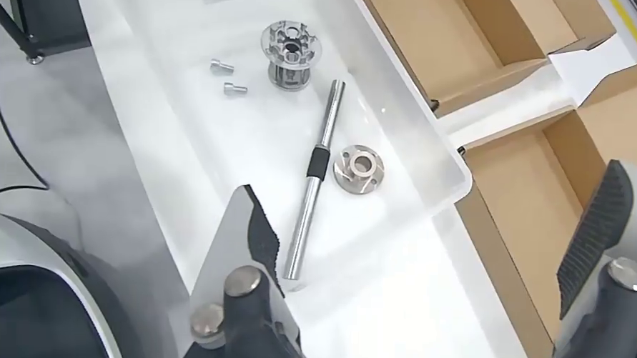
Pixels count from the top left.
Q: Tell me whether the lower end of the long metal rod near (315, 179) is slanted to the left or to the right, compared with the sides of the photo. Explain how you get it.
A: Ends: lower (288, 288); upper (340, 80)
Result: Left.
